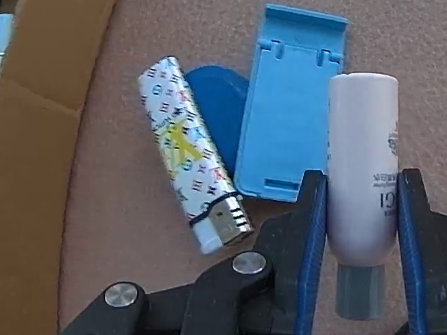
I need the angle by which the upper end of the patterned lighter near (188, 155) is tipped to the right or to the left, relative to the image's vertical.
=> To the left by 21°
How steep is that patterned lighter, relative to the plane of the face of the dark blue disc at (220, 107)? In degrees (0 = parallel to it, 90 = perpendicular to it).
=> 2°
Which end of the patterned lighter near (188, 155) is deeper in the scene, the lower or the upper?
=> The upper end
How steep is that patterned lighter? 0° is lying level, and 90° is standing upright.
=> 2°
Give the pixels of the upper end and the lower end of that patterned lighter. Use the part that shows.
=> (154, 61) and (227, 246)
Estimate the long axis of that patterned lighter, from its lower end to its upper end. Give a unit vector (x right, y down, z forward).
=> (-0.38, -0.87, 0.31)
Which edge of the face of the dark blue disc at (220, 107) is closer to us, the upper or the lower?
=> The lower edge
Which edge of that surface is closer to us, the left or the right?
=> The right edge
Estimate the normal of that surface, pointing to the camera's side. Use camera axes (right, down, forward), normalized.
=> (-0.42, -0.17, -0.89)
